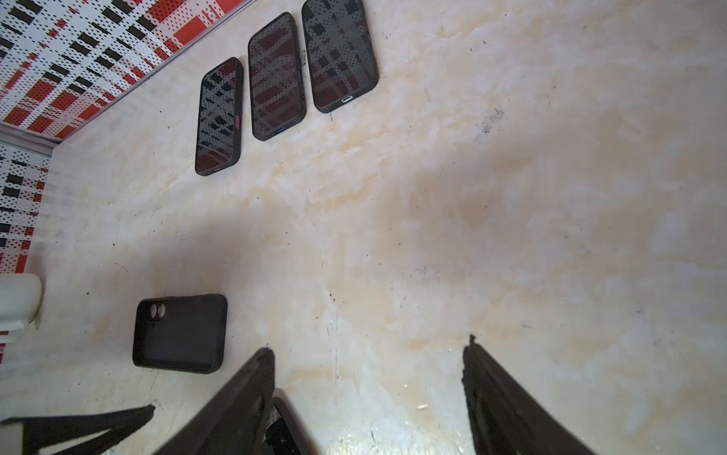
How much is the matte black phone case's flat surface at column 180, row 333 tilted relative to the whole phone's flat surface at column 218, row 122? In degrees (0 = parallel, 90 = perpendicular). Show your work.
Normal (right, down, forward): [-0.43, -0.18, -0.89]
Other normal: [-0.41, -0.18, -0.90]
Result: 1 degree
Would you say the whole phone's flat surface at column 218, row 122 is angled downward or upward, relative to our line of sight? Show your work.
Normal (right, down, forward): [-0.41, -0.18, -0.90]
Result: Up
